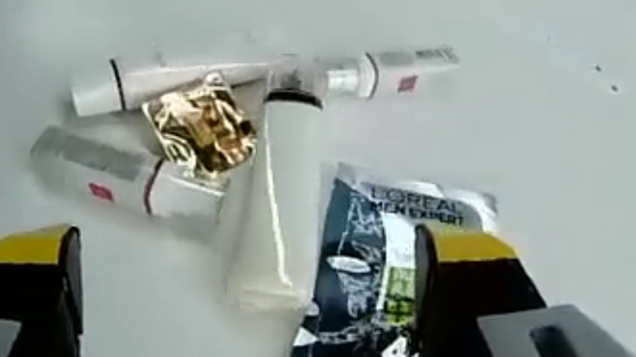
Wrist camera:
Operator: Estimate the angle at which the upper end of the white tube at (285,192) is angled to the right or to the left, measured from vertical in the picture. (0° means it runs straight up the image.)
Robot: right by 6°
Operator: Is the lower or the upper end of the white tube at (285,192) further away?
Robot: upper
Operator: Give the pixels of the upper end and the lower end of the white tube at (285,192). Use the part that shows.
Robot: (296,72) and (272,311)
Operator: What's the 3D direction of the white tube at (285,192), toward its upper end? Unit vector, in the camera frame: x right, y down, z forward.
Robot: x=0.03, y=-0.85, z=0.53
